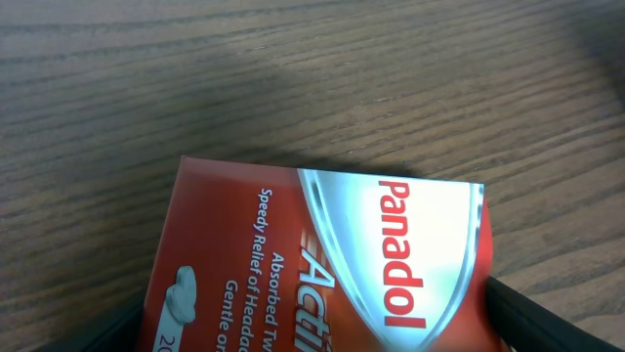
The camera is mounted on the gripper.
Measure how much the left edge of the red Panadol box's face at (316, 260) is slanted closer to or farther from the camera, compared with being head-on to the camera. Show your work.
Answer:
Normal (right, down, forward): (0.02, -0.36, -0.93)
Result: 2 degrees closer to the camera.
